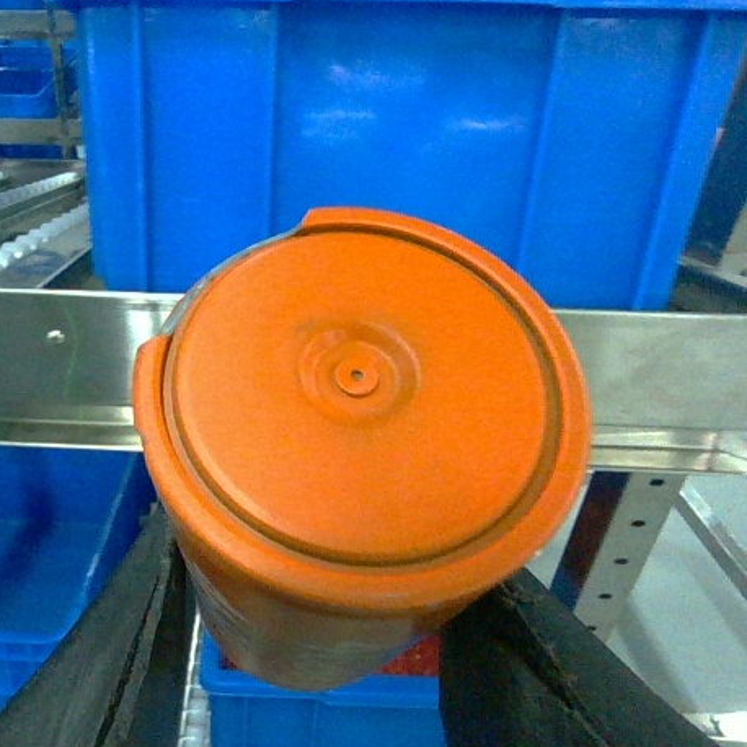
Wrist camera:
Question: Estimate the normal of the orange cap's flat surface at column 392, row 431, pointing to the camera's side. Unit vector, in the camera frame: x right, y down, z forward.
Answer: [0.21, -0.35, -0.91]

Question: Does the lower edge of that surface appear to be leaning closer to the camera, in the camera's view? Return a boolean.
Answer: true

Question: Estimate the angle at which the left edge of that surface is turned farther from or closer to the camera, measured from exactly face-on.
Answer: 14 degrees closer

